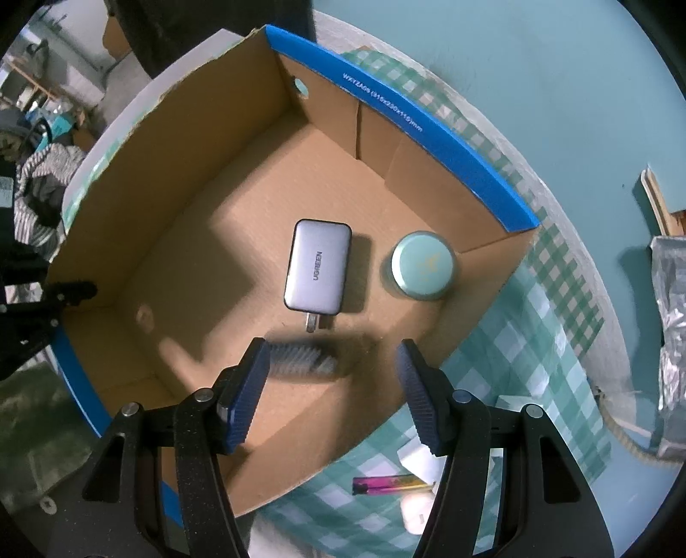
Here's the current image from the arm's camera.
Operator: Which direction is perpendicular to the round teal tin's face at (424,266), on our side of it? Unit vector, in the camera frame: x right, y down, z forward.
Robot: (-0.04, -0.07, -1.00)
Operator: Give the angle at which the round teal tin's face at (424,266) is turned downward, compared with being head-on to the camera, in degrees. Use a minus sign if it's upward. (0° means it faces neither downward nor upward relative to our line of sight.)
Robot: -7
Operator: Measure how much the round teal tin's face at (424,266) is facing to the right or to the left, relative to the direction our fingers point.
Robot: 5 degrees left
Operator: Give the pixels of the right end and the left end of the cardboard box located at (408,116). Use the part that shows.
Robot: (528,234) and (261,36)
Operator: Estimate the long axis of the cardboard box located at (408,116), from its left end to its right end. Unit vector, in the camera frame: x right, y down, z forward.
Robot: (0.71, 0.70, -0.05)
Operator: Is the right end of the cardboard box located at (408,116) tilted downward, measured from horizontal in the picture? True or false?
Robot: True
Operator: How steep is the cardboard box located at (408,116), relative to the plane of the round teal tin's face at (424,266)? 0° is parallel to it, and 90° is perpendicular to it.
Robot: 2 degrees
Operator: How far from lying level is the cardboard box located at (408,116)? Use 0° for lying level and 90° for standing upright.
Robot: 0 degrees
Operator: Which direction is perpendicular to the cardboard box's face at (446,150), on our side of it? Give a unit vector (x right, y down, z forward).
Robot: (-0.70, 0.71, -0.11)
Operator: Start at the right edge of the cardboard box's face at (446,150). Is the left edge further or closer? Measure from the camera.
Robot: Further
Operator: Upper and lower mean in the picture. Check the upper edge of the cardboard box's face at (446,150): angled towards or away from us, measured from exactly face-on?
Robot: Towards
